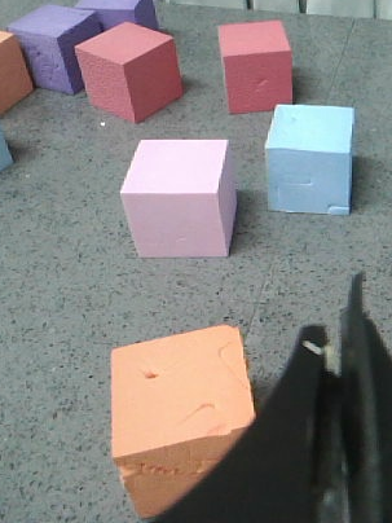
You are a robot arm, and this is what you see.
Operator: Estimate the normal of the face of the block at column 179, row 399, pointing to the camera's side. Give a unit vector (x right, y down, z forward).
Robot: (-0.12, -0.69, -0.71)
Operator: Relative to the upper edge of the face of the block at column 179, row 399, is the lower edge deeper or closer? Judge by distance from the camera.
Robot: closer
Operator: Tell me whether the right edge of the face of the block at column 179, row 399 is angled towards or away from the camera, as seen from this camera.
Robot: towards
